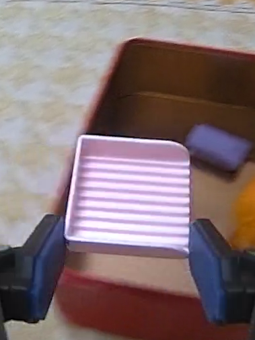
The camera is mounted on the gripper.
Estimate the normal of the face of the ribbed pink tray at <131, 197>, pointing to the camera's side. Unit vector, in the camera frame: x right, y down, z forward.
[0.09, -0.48, -0.87]

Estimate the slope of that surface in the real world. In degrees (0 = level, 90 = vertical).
11°

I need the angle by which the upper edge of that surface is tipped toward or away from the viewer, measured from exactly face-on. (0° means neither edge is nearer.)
26° away

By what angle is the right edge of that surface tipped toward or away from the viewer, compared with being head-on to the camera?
6° away

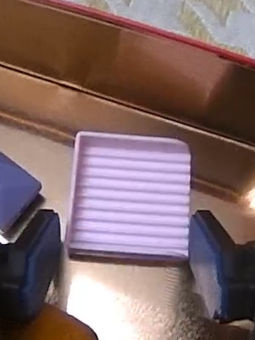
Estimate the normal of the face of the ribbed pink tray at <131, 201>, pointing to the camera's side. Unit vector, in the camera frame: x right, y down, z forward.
[0.05, -0.32, -0.95]

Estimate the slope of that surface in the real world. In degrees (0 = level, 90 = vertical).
3°

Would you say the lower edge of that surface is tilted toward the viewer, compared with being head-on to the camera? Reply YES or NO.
YES

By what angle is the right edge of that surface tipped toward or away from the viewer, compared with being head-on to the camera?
4° away

